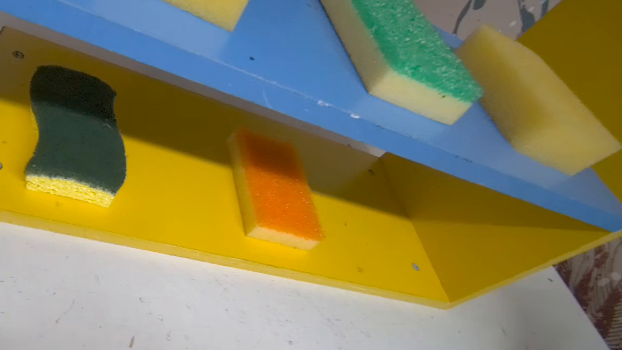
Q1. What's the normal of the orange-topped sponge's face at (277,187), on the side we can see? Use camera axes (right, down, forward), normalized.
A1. (0.61, -0.63, -0.49)

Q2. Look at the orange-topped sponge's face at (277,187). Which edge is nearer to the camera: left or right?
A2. left

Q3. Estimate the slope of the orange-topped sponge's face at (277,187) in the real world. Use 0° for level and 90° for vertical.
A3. 3 degrees

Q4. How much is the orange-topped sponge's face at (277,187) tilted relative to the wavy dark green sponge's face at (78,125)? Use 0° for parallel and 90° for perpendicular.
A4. 2 degrees

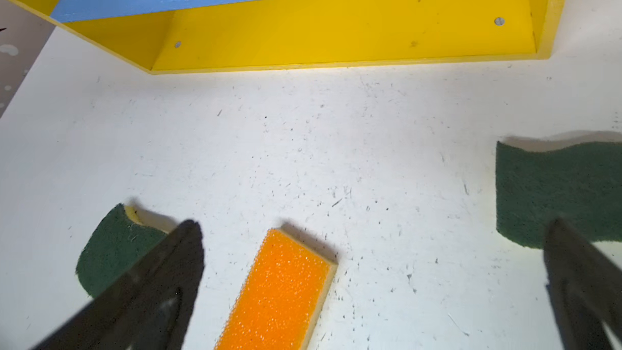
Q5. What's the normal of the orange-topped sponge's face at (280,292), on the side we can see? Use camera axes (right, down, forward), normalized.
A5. (-0.44, -0.19, -0.88)

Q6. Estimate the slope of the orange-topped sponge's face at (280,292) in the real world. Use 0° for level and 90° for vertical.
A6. 1 degree

